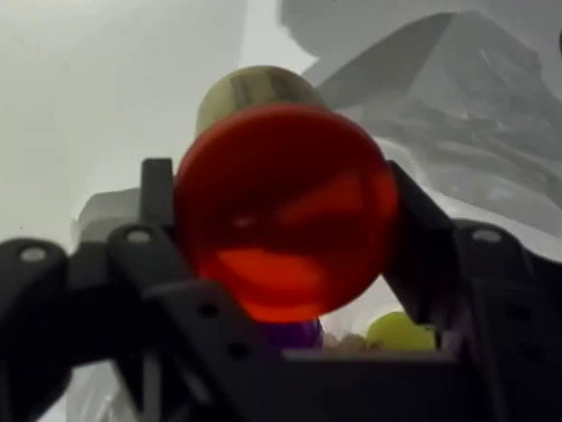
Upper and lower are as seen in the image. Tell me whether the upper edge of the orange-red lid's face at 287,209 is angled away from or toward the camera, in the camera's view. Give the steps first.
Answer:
Normal (right, down, forward): x=0.10, y=0.32, z=-0.94
Result: Toward.
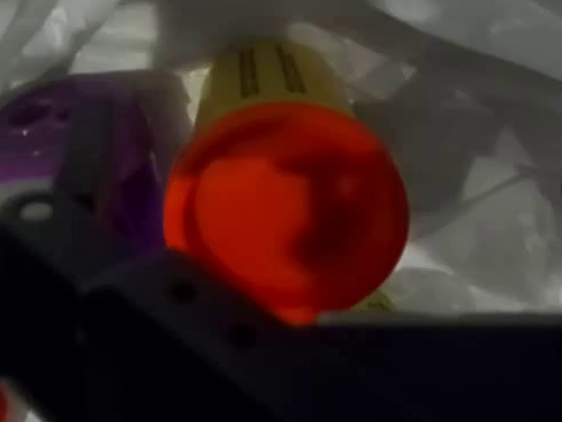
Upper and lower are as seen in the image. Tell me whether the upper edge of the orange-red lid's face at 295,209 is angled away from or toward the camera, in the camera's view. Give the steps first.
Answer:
Normal (right, down, forward): x=0.03, y=0.49, z=-0.87
Result: Toward.
